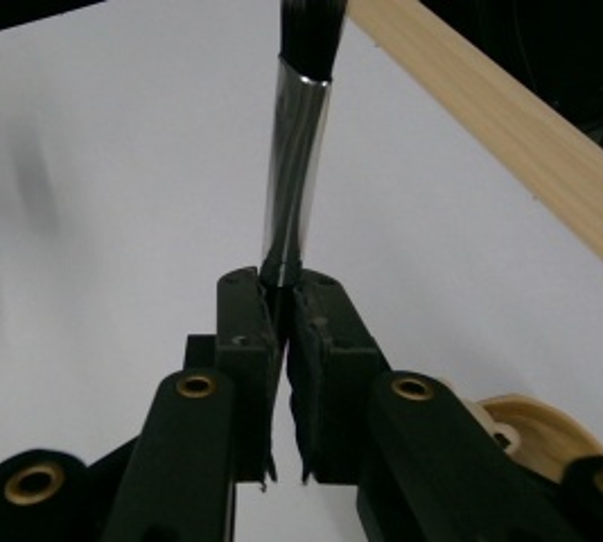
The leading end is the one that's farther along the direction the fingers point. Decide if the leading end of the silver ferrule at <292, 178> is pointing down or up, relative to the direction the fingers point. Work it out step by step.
Ends: lower <279, 286>; upper <307, 61>
Axis, upper to lower (right, down, forward): x=-0.12, y=0.79, z=0.61
Fingers: x=-0.15, y=-0.31, z=0.94
Result: Down.
